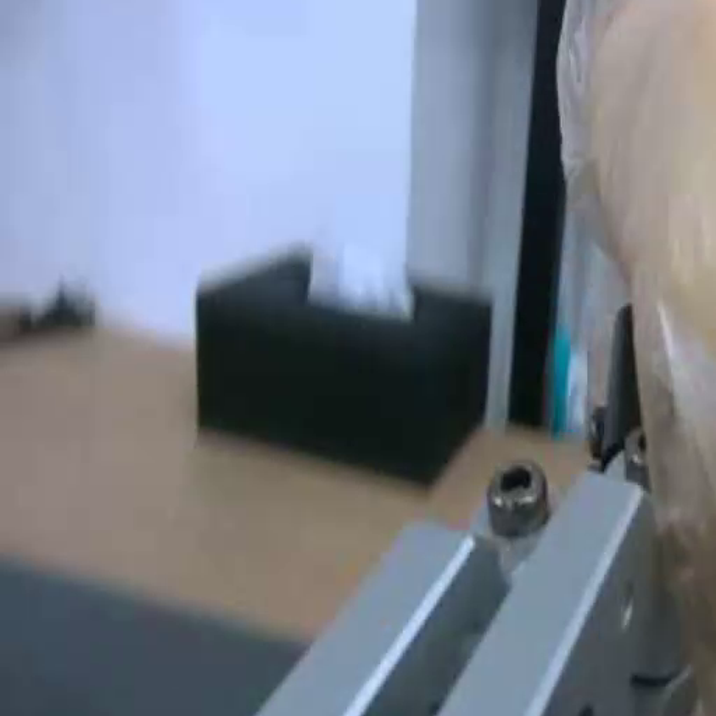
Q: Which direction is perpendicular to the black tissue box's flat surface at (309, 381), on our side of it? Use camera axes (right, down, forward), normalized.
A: [-0.47, 0.29, -0.83]
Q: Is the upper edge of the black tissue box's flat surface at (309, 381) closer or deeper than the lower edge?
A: closer
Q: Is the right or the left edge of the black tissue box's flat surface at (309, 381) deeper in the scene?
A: left
